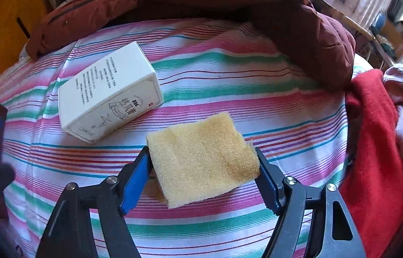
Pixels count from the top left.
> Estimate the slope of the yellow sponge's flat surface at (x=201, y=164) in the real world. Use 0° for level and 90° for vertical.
3 degrees
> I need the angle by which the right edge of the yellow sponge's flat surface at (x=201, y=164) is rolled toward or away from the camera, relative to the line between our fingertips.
0 degrees
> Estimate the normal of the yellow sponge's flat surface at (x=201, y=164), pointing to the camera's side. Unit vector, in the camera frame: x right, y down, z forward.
x=0.01, y=-0.35, z=-0.94
